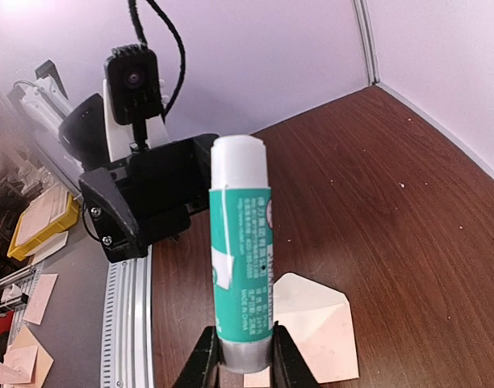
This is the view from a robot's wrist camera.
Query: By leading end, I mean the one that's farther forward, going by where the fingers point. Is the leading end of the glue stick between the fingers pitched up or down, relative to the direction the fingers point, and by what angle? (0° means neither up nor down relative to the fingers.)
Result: 63 degrees up
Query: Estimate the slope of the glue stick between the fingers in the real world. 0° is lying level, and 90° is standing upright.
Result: 39 degrees
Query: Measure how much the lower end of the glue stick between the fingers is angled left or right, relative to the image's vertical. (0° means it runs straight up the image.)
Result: 1 degree right
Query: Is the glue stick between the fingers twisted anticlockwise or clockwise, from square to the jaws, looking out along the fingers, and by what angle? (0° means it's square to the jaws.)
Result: 0 degrees
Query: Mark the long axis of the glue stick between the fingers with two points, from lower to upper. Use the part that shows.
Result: (244, 373) and (239, 135)
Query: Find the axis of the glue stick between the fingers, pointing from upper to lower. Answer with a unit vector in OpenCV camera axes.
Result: x=0.02, y=1.00, z=-0.05
